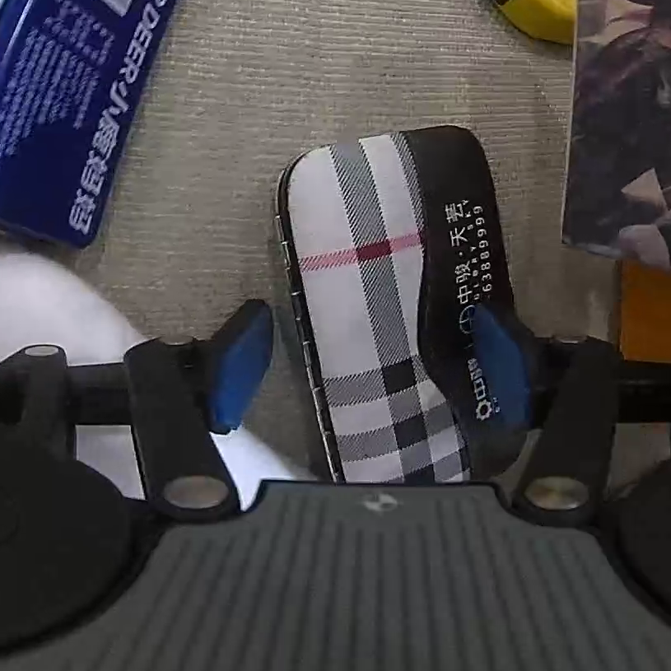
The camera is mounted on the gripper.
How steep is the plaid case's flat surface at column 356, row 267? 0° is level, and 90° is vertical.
10 degrees.
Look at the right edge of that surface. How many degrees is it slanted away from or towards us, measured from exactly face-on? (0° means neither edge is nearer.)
Away from us by 16 degrees.
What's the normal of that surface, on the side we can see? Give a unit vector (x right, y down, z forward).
[0.25, 0.11, -0.96]
